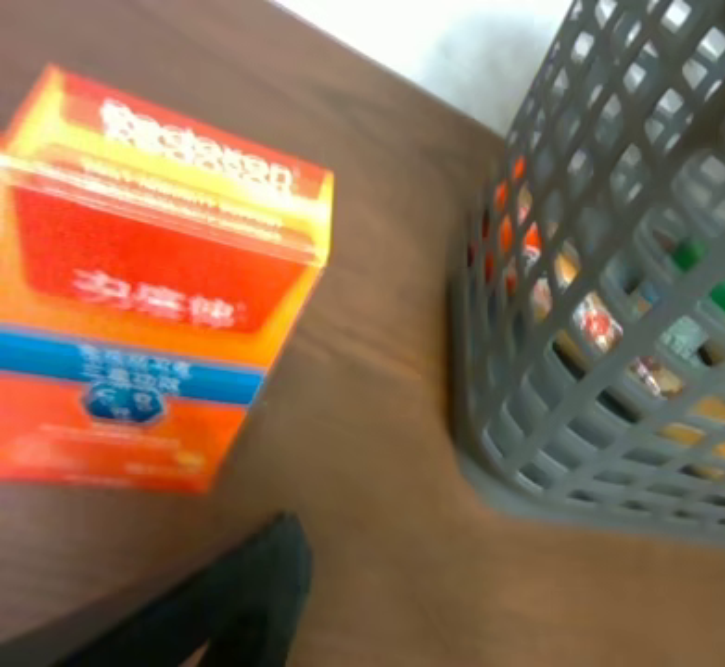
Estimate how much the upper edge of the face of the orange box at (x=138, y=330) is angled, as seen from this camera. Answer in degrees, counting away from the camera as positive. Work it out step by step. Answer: Normal (right, down, forward): (-0.02, 0.76, -0.65)
Result: -50
